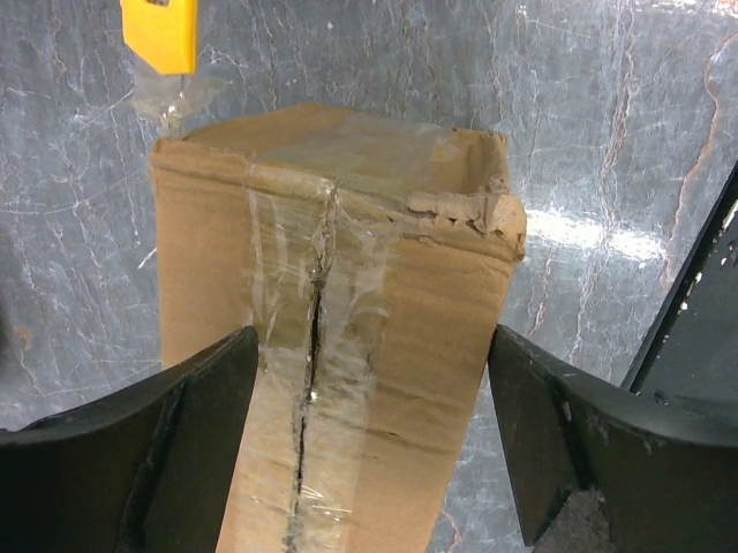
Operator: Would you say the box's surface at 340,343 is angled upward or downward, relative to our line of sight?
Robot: Downward
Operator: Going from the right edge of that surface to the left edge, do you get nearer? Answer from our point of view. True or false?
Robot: False
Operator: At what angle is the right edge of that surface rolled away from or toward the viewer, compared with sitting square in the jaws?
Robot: Toward the viewer by 13°
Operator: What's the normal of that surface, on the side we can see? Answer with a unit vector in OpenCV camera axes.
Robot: [-0.23, 0.35, -0.91]
